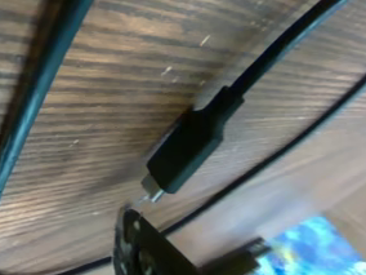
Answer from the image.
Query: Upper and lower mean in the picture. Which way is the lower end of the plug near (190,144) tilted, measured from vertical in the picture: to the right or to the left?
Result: left
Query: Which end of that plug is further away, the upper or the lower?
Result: lower
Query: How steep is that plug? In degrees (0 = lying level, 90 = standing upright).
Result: 6°
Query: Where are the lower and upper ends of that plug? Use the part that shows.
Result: (146,196) and (234,91)
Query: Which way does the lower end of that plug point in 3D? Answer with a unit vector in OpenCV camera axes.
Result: (-0.59, 0.75, 0.30)
